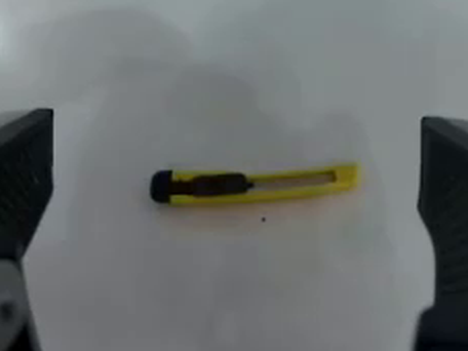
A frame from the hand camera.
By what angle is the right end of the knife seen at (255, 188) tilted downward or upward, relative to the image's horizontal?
3 degrees upward
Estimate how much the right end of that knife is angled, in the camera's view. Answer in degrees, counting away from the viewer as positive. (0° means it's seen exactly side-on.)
5
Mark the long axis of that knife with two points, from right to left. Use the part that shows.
(360, 177) and (151, 187)
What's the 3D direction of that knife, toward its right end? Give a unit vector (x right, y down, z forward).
[1.00, -0.02, 0.02]
